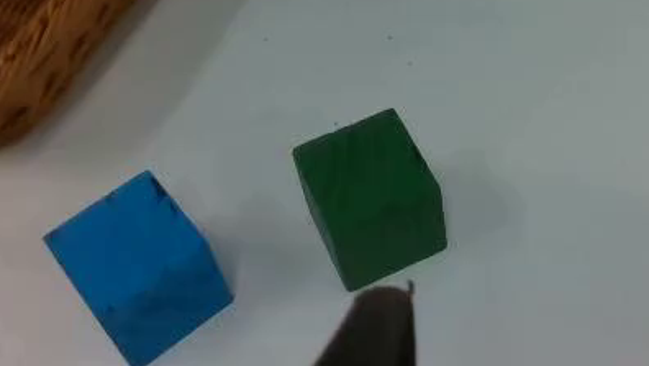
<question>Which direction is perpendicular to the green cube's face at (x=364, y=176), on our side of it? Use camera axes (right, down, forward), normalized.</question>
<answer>[-0.18, -0.55, -0.82]</answer>
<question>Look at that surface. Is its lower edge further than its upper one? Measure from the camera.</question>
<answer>Nope</answer>
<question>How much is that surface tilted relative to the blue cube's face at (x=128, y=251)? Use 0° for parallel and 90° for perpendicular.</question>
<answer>1 degree</answer>
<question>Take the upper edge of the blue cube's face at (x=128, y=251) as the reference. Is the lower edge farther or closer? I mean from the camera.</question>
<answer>Closer</answer>
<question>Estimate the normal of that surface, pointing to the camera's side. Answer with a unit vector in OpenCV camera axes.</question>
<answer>[-0.15, -0.55, -0.82]</answer>
